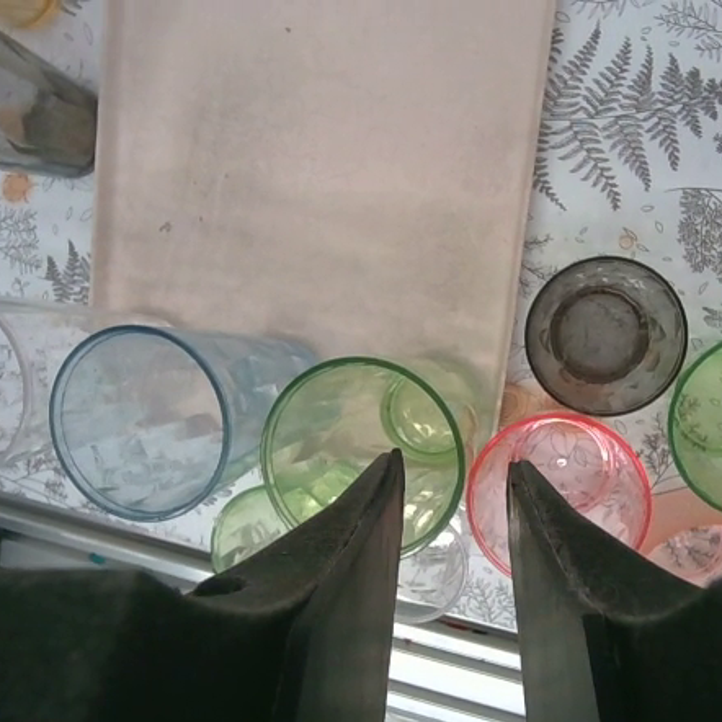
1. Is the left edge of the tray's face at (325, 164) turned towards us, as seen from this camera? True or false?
False
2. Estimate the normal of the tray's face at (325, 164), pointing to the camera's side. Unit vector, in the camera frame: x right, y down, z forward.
x=-0.32, y=0.06, z=-0.95
